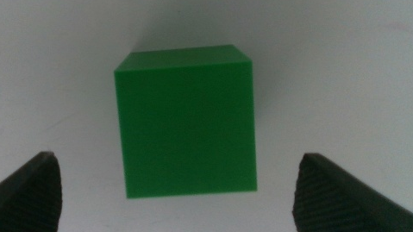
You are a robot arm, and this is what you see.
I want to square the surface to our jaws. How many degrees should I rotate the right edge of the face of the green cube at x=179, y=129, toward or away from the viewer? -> Turn it 4 degrees away from the viewer.
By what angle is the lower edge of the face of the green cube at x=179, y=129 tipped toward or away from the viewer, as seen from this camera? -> 17 degrees away.
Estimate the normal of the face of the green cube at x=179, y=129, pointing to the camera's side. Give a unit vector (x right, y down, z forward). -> (0.04, 0.26, -0.97)
